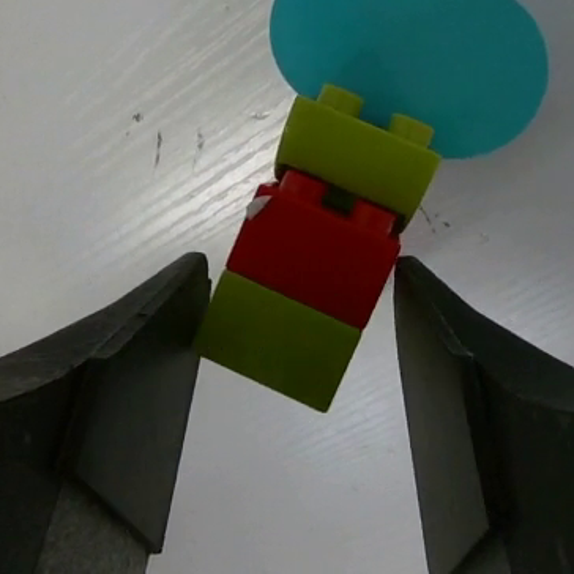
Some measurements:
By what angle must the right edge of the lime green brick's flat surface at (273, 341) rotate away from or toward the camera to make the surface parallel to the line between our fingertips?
turn it away from the camera by 5°
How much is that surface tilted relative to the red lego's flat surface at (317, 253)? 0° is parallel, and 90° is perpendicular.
2°
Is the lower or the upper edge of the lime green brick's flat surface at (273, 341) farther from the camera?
lower
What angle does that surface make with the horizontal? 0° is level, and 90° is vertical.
13°
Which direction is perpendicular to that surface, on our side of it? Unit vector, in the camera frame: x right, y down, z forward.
[-0.15, 0.24, -0.96]
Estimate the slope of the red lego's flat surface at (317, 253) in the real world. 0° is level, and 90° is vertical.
15°
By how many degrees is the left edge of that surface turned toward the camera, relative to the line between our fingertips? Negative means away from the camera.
-5
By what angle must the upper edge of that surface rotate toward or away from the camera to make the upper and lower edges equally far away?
turn it away from the camera by 9°
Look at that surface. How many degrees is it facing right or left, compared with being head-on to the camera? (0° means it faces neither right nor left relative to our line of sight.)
left by 6°
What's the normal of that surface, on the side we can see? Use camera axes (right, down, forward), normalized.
[-0.16, 0.20, -0.97]
